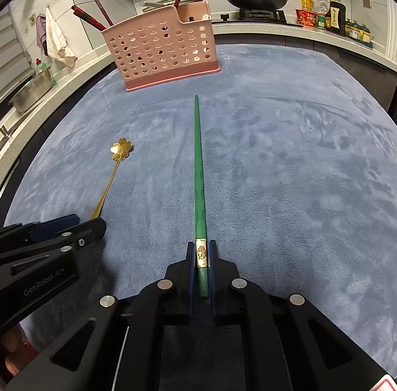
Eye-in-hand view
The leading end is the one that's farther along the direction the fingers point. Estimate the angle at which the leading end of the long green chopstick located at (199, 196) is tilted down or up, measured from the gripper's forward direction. up by 43 degrees
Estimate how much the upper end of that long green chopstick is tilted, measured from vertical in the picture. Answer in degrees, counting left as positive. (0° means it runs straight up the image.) 2
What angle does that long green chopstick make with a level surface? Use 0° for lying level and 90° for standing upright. 2 degrees
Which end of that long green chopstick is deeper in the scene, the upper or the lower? upper
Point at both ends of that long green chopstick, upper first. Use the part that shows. (196, 95) and (203, 298)
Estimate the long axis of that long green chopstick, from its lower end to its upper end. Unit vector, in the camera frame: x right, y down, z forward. x=-0.02, y=-0.82, z=0.57
